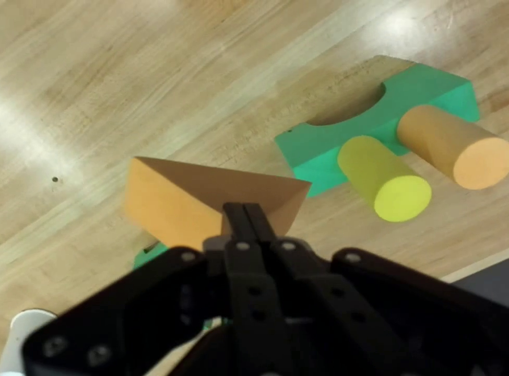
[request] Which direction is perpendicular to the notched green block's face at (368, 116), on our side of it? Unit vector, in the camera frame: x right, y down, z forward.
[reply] (-0.42, -0.75, -0.50)
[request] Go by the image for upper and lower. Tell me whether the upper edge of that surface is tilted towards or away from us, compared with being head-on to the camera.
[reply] away
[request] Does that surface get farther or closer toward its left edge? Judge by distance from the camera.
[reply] farther
